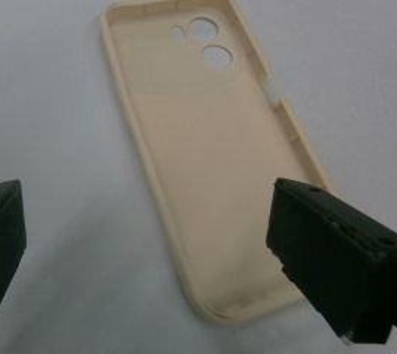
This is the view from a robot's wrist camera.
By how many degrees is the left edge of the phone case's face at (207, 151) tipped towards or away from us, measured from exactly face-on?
21 degrees towards
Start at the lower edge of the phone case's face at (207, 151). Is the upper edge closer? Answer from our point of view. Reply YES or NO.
NO
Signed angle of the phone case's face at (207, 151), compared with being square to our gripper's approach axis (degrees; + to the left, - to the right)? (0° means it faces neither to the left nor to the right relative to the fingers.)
-5
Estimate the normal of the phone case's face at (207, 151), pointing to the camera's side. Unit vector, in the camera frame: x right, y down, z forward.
x=0.30, y=-0.35, z=-0.89
